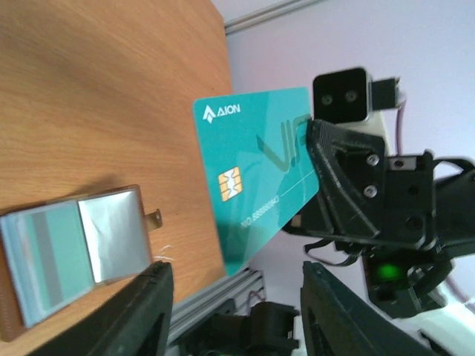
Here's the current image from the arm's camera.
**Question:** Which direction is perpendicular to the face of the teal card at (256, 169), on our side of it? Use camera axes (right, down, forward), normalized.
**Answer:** [0.82, -0.03, -0.57]

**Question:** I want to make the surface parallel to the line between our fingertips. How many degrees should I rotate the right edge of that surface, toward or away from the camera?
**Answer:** Turn it 55° toward the camera

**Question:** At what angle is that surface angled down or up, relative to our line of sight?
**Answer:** 5° up

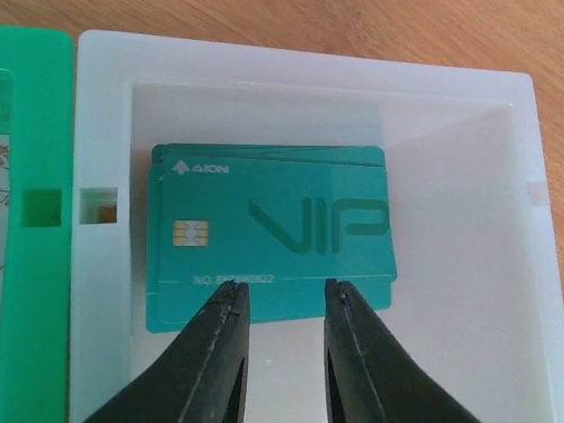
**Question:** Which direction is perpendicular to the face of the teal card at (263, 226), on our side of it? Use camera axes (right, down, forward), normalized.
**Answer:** [0.34, -0.06, -0.94]

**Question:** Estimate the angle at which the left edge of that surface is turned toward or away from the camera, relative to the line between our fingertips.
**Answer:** 21° toward

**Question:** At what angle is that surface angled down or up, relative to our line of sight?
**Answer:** 2° up

